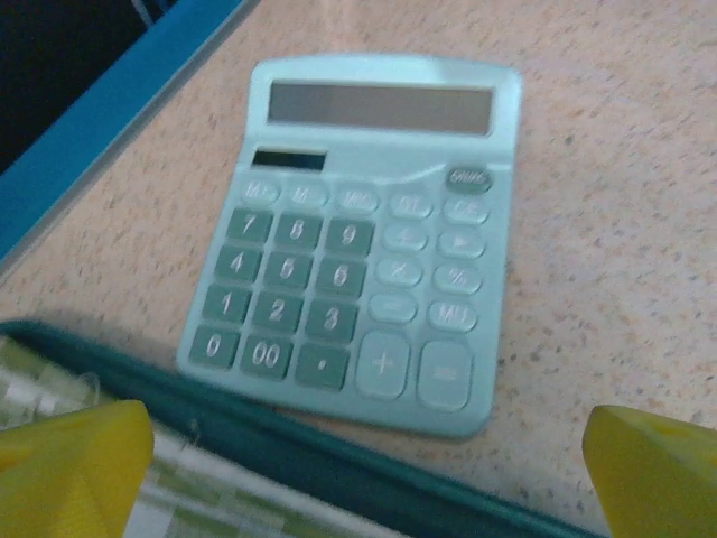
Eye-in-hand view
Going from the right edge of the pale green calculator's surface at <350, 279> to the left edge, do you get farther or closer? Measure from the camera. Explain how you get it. Normal (right, down, forward): [-0.15, -0.35, -0.92]
Result: farther
